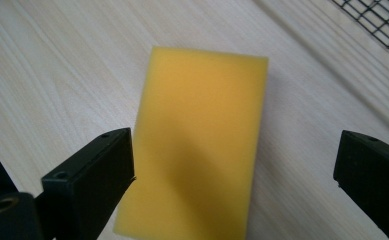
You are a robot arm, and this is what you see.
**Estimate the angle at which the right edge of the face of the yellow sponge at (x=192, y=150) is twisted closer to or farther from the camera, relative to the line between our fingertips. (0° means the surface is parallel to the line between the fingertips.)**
8 deg closer

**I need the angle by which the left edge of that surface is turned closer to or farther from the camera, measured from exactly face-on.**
12 deg farther

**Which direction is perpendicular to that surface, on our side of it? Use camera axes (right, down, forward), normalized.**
[-0.20, -0.12, -0.97]

